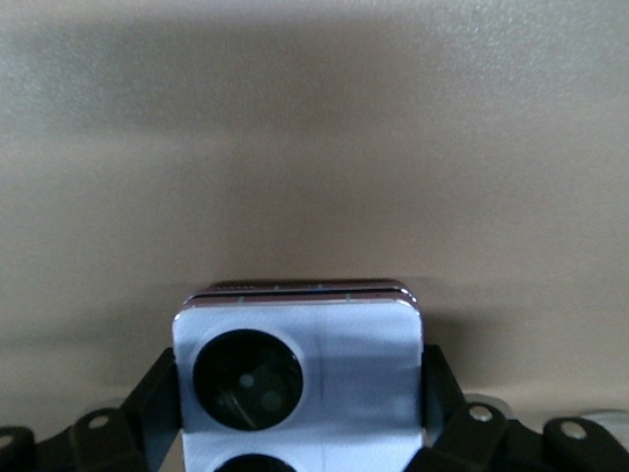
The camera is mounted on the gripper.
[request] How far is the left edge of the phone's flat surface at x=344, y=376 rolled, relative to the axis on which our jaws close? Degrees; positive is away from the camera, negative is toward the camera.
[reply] 2
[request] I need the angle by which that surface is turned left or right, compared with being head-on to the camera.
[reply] 0 degrees
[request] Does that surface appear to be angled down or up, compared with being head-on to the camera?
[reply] down
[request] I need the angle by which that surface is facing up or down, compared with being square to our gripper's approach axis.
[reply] 0 degrees
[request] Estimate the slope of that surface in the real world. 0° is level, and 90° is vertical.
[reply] 10 degrees
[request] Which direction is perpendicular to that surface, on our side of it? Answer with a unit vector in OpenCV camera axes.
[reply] x=-0.06, y=0.20, z=-0.98
